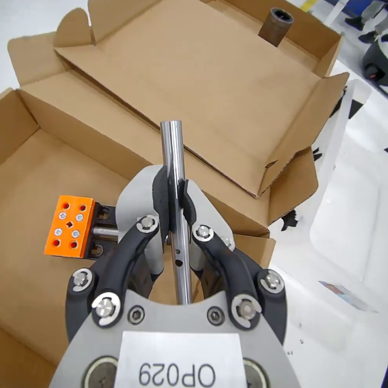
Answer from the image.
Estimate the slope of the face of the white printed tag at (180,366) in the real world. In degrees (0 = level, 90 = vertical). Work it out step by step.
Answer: Normal (right, down, forward): x=0.04, y=-0.76, z=-0.65
Up: x=0.26, y=-0.31, z=-0.91
Result: 33°
